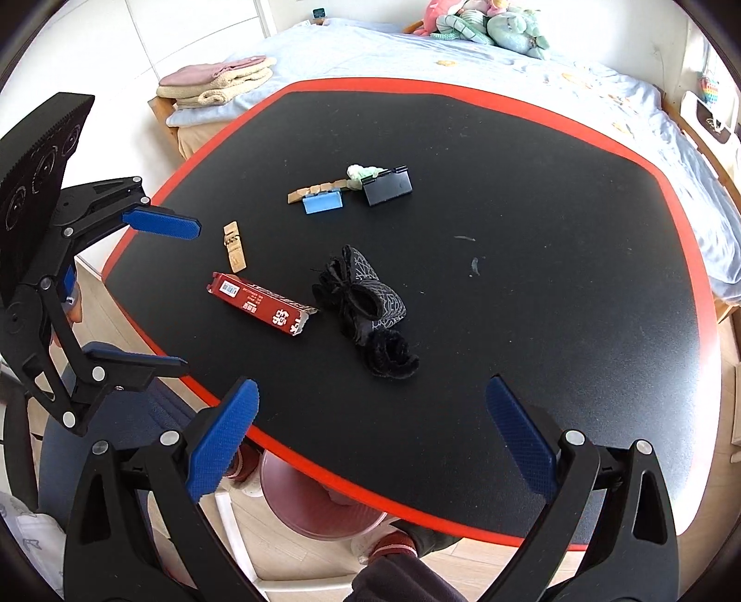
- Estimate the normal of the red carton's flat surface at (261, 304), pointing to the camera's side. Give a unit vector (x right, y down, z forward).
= (-0.12, -0.37, -0.92)
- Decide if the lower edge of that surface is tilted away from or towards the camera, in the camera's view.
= Towards the camera
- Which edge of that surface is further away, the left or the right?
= The left edge
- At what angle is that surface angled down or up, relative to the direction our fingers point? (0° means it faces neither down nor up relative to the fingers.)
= 37° up
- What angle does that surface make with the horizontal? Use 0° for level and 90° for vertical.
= 6°
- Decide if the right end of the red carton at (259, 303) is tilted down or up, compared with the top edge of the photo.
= Down
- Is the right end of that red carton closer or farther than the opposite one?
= Closer
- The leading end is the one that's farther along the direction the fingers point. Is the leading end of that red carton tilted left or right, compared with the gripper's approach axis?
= Left
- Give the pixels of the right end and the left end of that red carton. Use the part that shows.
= (309, 328) and (211, 276)
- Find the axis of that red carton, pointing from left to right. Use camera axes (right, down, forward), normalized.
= (0.89, 0.37, -0.26)
